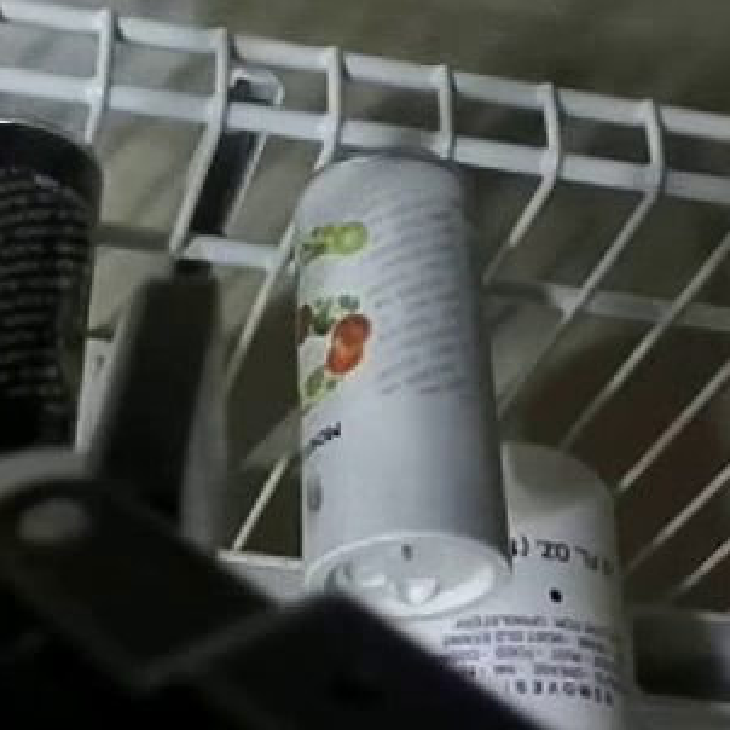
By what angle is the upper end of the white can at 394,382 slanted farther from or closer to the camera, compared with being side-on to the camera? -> 26 degrees farther
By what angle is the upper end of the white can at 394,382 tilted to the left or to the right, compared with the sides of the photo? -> 4 degrees left
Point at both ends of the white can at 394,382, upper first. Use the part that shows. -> 380,155 and 410,618
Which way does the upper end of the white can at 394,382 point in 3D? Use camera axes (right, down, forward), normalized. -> x=-0.05, y=-0.89, z=0.45
